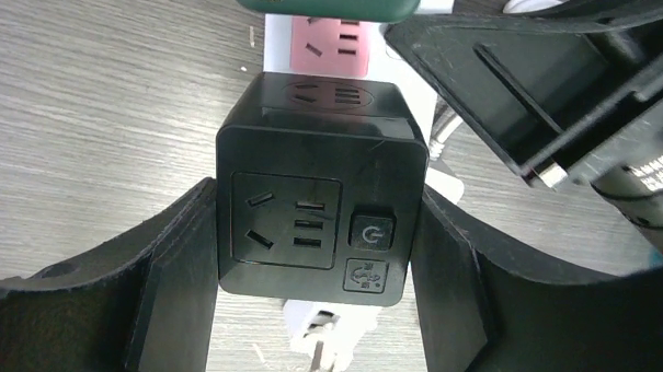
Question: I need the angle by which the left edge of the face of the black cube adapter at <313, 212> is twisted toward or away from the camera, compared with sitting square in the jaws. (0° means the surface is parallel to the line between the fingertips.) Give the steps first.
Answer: Normal (right, down, forward): (-0.01, 0.44, -0.90)
Line between the fingertips: (1.00, 0.00, 0.03)
Result: 2 degrees away from the camera

